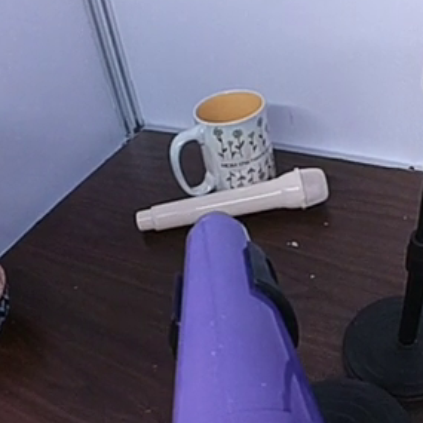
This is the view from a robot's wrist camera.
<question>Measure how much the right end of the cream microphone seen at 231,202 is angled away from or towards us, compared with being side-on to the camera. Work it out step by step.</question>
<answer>Ends: right 327,183; left 136,221
Axis, left to right (right, down, forward): x=0.97, y=-0.19, z=-0.17
Result: 8 degrees towards</answer>
